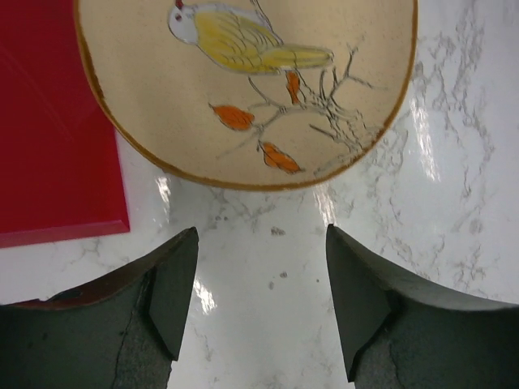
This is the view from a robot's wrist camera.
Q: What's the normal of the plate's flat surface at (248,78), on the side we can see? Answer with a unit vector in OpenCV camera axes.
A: (0.16, 0.13, -0.98)
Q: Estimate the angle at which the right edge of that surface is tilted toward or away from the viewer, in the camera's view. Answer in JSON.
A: {"direction": "away", "degrees": 8}
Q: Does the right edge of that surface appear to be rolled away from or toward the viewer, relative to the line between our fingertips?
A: Away.
